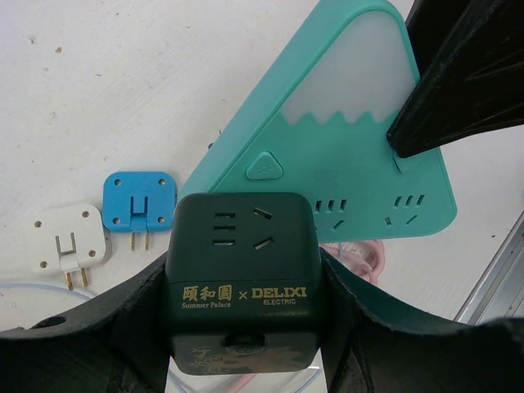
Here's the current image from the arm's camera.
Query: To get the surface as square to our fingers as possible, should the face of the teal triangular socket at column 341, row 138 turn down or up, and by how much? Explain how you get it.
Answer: Normal (right, down, forward): x=0.14, y=0.59, z=-0.80
Fingers: x=0.00, y=-0.74, z=0.67
Result: turn it down by 11 deg
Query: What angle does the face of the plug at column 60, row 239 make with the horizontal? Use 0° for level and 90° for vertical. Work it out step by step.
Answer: Normal (right, down, forward): x=0.12, y=-0.18, z=-0.98
Up: x=0.12, y=-0.18, z=-0.98
Result: 0 deg
